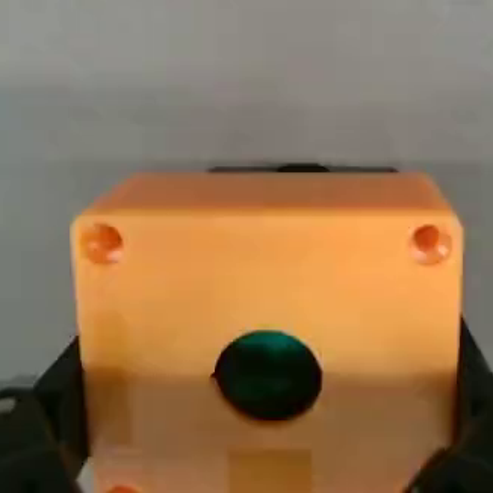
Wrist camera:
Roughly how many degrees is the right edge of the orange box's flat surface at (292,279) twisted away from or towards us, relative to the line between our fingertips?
0°

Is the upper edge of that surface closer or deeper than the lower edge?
closer

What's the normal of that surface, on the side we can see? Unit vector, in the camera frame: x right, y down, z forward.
[-0.12, 0.29, -0.95]

